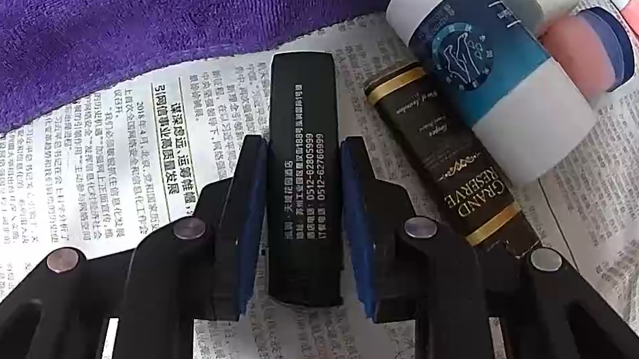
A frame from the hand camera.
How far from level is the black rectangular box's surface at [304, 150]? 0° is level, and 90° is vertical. 5 deg
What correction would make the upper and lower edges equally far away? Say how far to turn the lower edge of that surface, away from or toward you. turn it away from me by 18 deg
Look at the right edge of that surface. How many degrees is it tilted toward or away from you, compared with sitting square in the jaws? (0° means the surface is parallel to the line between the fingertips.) toward me by 2 deg
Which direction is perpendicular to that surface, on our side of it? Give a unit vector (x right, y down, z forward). (0.02, -0.25, -0.97)
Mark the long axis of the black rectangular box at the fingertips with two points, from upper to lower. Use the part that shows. [299, 51] and [309, 308]
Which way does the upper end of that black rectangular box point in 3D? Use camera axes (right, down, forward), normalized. (-0.05, -0.97, 0.24)
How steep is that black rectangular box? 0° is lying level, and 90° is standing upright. 3 deg
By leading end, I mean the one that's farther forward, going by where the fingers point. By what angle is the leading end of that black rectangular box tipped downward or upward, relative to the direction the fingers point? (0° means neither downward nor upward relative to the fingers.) upward by 42 deg
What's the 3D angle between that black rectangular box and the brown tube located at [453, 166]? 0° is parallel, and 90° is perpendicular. 29 deg
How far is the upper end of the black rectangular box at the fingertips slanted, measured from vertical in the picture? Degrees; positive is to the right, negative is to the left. -2
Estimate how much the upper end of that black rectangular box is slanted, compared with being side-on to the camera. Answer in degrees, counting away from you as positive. 15
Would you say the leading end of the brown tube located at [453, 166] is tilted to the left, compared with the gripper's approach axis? yep
